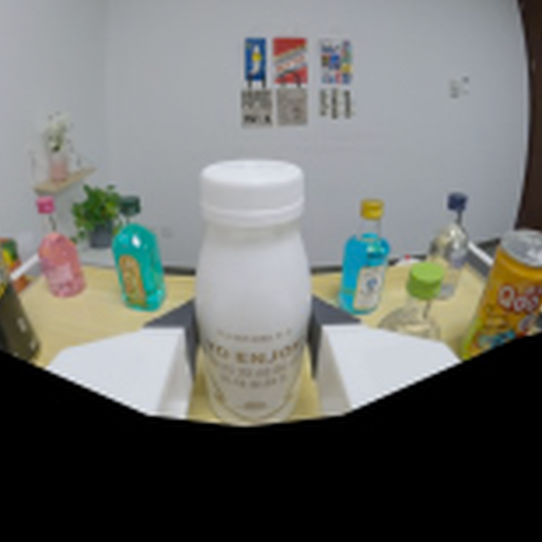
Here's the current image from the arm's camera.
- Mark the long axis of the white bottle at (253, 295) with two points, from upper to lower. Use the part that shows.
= (248, 161) and (256, 424)
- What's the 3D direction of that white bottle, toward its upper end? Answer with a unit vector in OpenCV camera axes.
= x=-0.02, y=-0.90, z=-0.43
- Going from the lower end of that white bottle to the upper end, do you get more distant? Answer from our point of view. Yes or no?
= No.
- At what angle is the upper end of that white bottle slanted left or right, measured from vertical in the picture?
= 2° left.
